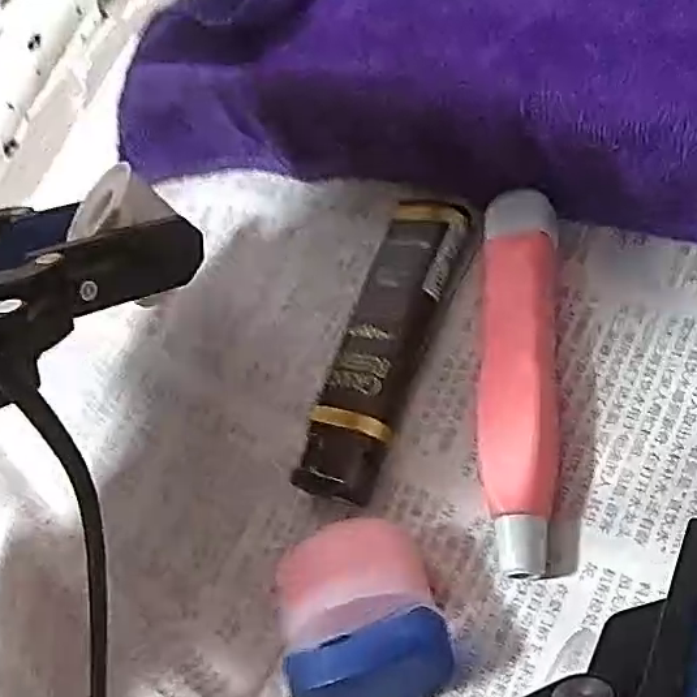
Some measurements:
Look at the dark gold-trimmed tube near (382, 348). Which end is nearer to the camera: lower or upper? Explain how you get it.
Ends: upper (444, 196); lower (332, 504)
Axis, lower to upper (right, down, forward): x=0.36, y=-0.89, z=0.28
Result: The lower end.

